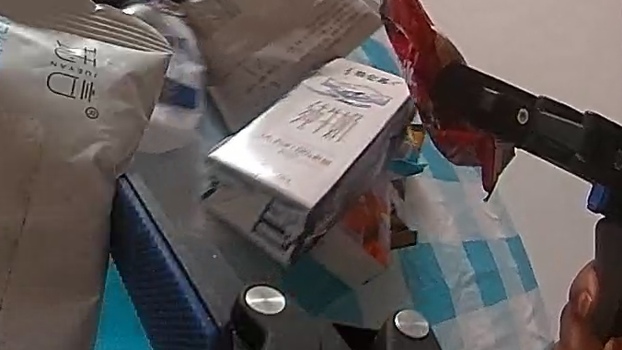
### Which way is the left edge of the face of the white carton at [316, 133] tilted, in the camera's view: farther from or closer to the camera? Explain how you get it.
Normal (right, down, forward): x=0.14, y=-0.81, z=-0.58
Result: Closer

